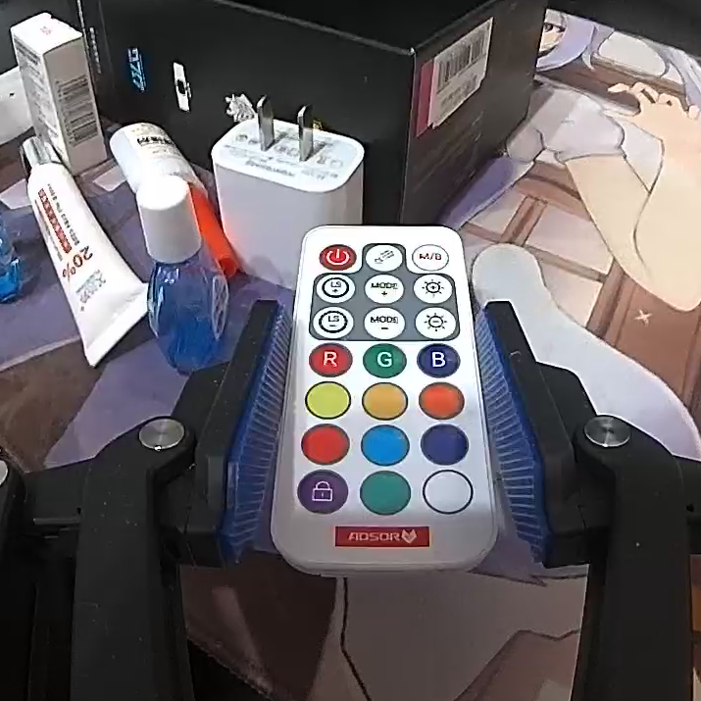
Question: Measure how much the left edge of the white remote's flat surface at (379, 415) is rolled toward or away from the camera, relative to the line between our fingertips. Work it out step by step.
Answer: Normal (right, down, forward): [-0.03, -0.55, -0.83]
Line between the fingertips: [1.00, 0.01, -0.05]
Result: 0 degrees.

